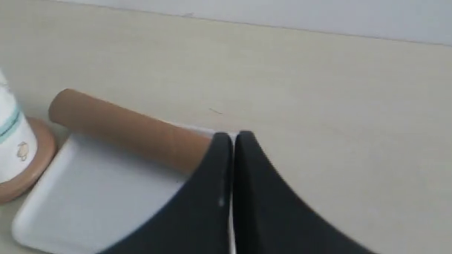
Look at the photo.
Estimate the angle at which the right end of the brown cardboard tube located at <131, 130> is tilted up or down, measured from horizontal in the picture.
21 degrees down
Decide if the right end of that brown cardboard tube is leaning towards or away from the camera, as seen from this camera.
Towards
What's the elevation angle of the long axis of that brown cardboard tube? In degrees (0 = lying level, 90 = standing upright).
5 degrees
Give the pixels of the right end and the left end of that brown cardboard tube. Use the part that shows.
<203, 158> and <53, 100>
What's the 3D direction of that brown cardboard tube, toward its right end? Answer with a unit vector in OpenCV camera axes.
x=0.92, y=0.33, z=-0.19
